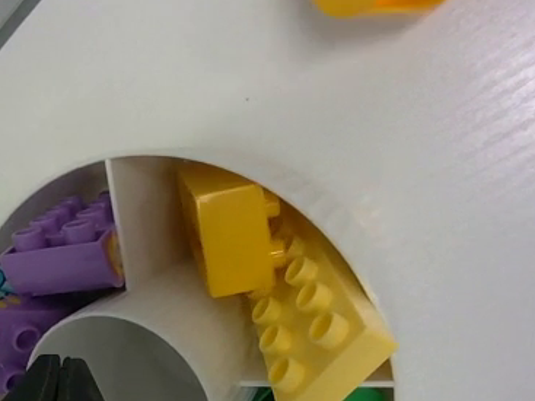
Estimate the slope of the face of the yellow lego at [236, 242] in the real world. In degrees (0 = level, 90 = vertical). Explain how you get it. Normal (right, down, forward): [0.22, 0.09, -0.97]
Up: [-0.19, 0.09, -0.98]
Result: 24°.
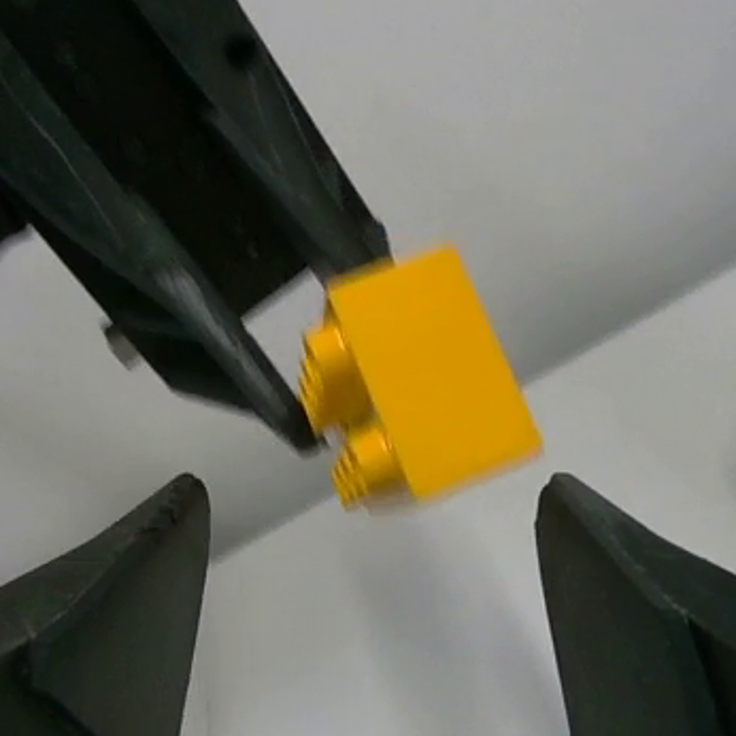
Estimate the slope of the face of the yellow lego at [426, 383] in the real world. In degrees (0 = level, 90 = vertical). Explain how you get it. Normal (right, down, forward): [-0.03, -0.29, -0.96]
Up: [-0.43, -0.78, -0.46]
Result: 48°.
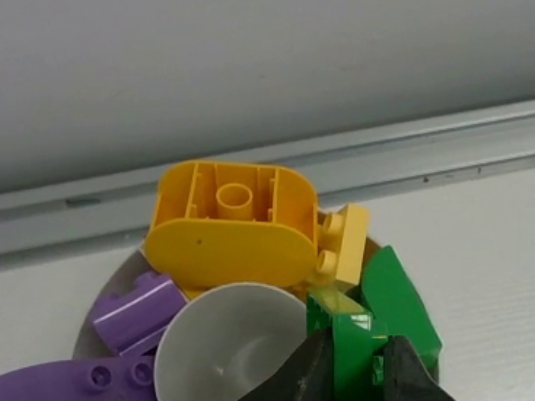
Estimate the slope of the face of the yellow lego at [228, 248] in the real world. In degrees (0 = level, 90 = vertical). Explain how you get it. Normal (right, down, forward): [-0.18, 0.68, -0.71]
Up: [-0.16, -0.40, -0.90]
Result: 67°.
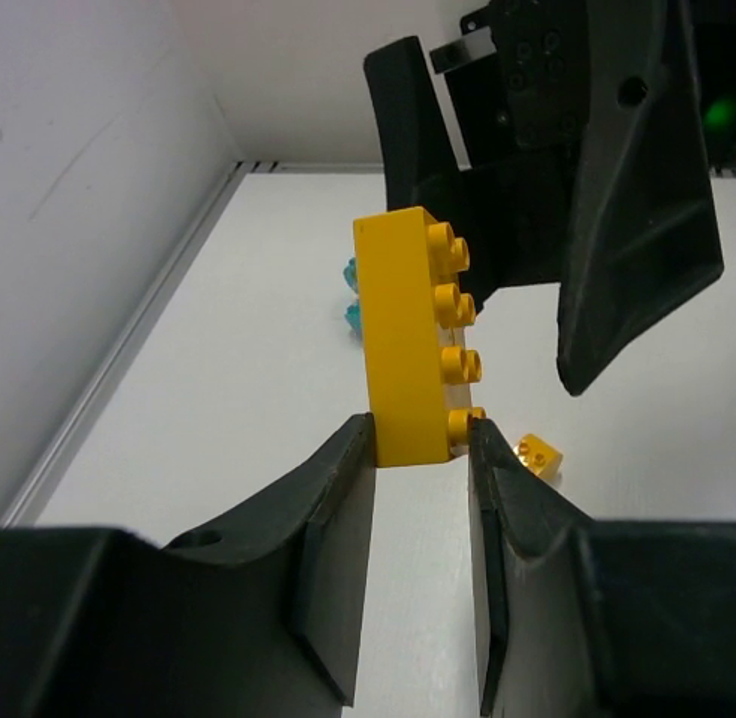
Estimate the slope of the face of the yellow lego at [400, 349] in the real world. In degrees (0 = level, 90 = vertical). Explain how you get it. Normal (right, down, forward): [-0.29, -0.03, -0.96]
Up: [-0.19, -0.63, -0.75]
Result: 37°.
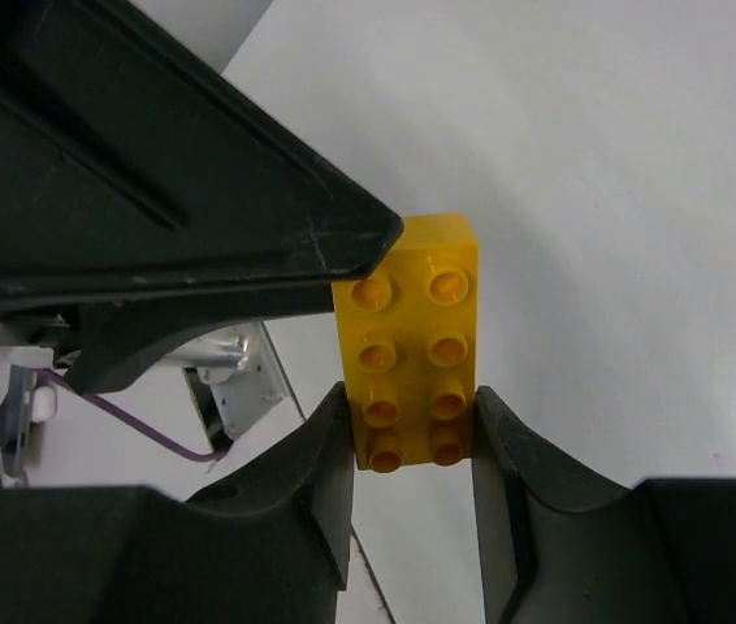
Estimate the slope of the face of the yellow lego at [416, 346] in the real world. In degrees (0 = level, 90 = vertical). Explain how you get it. Normal (right, down, forward): [-0.02, 0.53, -0.85]
Up: [-0.62, -0.09, -0.78]
Result: 51°.
